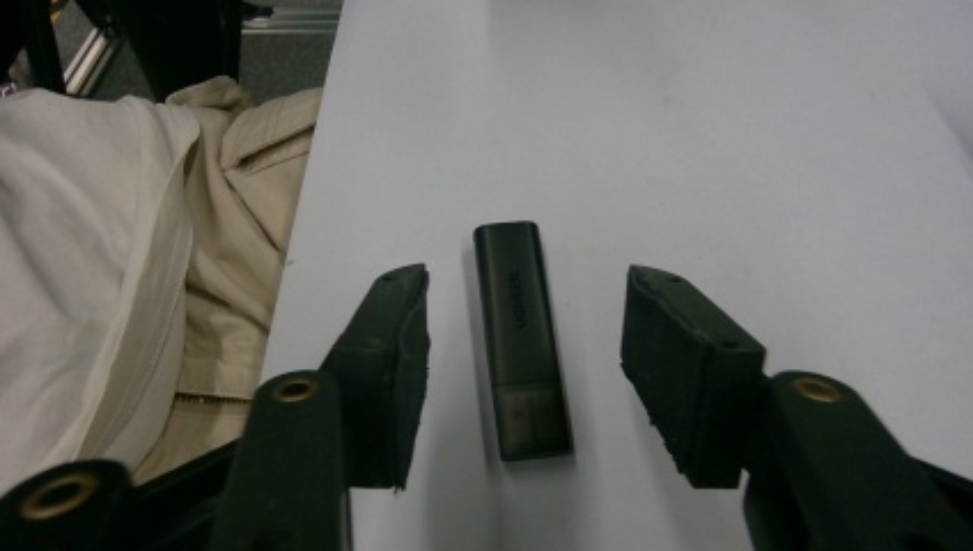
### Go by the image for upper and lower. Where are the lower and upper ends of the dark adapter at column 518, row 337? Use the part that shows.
column 536, row 457 and column 501, row 223

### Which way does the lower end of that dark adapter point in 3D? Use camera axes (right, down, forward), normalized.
(0.11, 0.88, -0.45)

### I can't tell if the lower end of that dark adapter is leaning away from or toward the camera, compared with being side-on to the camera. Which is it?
toward the camera

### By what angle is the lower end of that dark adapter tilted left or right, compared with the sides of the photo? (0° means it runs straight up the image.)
8 degrees right

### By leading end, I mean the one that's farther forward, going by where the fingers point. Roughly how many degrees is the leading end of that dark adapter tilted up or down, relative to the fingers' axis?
45 degrees up

